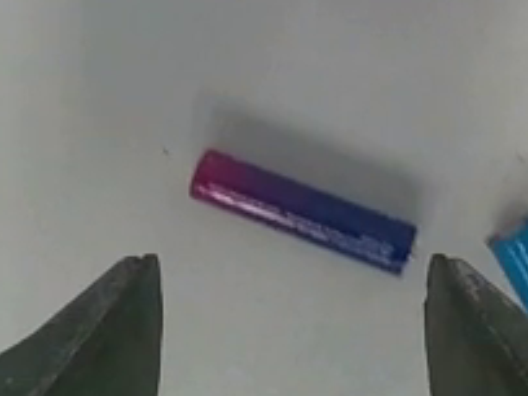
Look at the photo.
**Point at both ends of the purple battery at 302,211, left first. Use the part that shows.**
195,171 and 409,252

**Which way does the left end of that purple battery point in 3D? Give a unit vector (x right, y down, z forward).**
(-0.93, -0.35, 0.09)

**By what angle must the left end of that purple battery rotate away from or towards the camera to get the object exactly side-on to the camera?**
turn it 3 degrees towards the camera

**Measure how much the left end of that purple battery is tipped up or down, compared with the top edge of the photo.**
21 degrees up

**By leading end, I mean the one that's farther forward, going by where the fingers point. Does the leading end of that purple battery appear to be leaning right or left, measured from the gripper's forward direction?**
left

